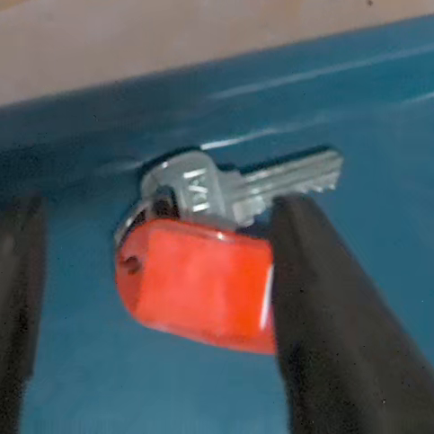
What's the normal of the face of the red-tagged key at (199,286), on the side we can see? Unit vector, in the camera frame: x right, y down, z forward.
x=0.21, y=0.16, z=-0.96
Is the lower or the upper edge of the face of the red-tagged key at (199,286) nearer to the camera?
Upper
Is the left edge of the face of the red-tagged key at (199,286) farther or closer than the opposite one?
Closer
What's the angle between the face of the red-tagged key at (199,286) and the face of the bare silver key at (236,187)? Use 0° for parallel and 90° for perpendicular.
6 degrees
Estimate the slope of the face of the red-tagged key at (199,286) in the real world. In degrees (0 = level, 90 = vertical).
3 degrees
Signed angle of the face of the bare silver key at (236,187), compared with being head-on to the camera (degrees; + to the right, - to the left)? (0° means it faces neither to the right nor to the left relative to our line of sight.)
20
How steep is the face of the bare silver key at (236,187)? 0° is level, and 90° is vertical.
4 degrees
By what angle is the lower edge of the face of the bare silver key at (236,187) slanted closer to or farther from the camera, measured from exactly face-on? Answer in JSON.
{"direction": "farther", "degrees": 9}
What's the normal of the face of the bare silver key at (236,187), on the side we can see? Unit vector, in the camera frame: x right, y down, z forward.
x=0.31, y=0.18, z=-0.93
